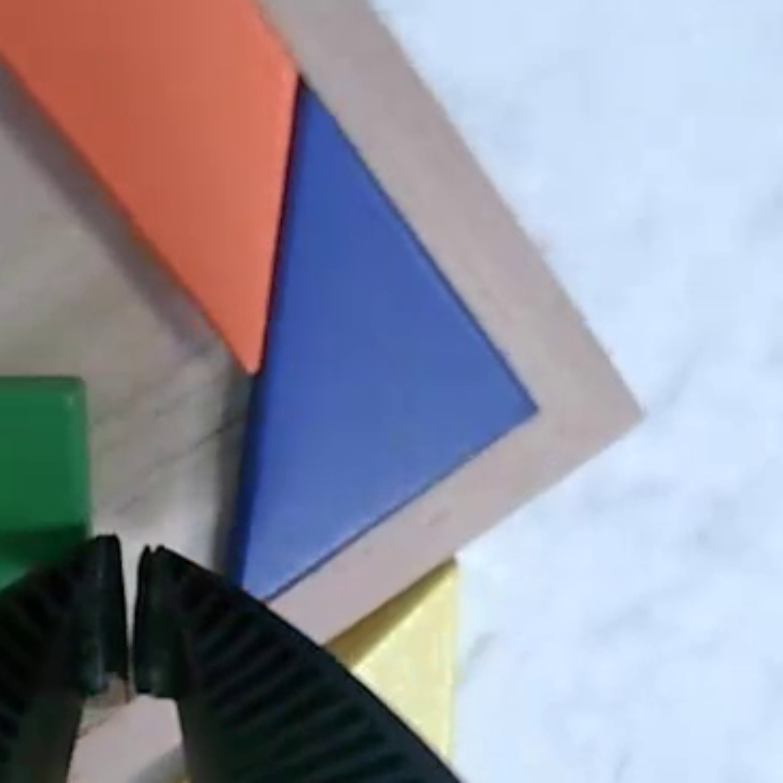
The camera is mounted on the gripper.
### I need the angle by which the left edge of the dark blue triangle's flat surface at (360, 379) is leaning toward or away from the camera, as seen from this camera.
toward the camera by 12°

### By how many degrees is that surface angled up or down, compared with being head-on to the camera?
down by 13°

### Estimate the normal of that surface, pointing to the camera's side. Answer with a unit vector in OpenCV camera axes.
[0.23, 0.24, -0.94]

